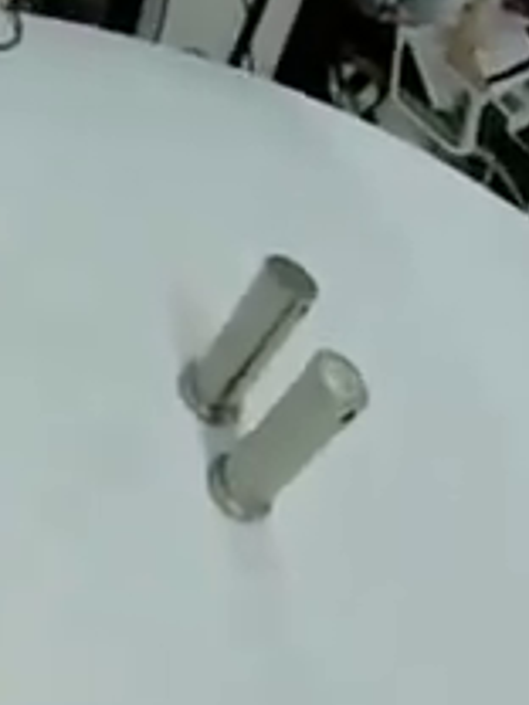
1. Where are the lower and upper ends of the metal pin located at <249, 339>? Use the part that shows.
<193, 411> and <302, 267>
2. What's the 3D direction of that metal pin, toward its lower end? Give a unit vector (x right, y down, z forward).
x=-0.54, y=0.62, z=0.57
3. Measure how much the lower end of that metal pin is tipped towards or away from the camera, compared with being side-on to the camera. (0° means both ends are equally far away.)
35° away
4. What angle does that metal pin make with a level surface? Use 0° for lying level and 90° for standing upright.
88°
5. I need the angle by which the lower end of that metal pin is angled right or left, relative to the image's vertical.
37° left
